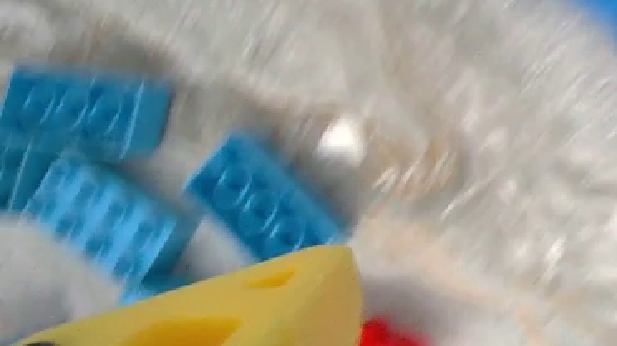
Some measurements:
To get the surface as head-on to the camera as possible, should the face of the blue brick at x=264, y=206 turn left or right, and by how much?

turn it right by 28°

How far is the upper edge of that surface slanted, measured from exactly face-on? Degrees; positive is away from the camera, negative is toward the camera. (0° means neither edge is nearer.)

-5

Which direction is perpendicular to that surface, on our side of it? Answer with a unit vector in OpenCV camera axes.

(-0.41, 0.04, -0.91)

